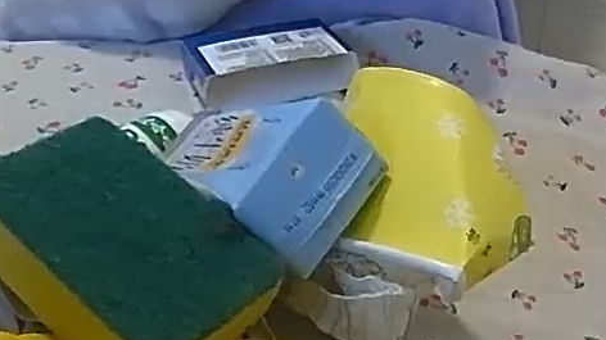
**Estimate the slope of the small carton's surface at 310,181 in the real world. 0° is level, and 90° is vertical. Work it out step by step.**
Normal (right, down, forward): (0.34, -0.06, -0.94)
Up: (0.06, -0.85, -0.53)
Result: 56 degrees.

